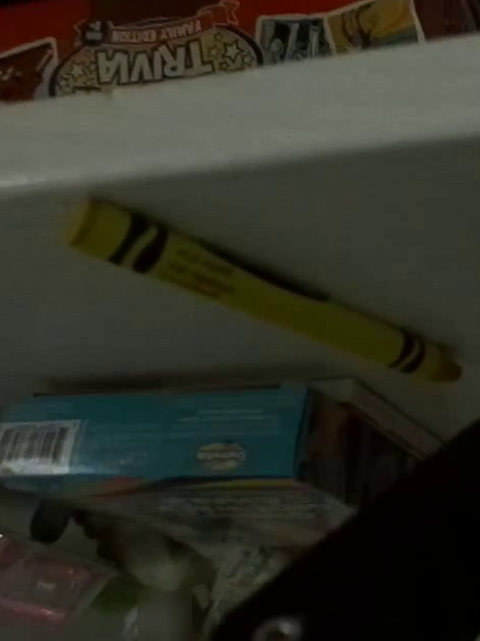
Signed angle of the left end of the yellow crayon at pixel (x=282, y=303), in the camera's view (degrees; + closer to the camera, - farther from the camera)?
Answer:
29
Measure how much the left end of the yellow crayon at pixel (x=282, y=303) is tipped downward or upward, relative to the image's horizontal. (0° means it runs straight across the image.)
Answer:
22 degrees upward
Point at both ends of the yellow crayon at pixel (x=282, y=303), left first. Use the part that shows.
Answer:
(x=75, y=218) and (x=460, y=376)
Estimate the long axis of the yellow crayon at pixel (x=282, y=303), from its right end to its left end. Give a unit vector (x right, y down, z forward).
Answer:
(-0.84, -0.35, -0.42)
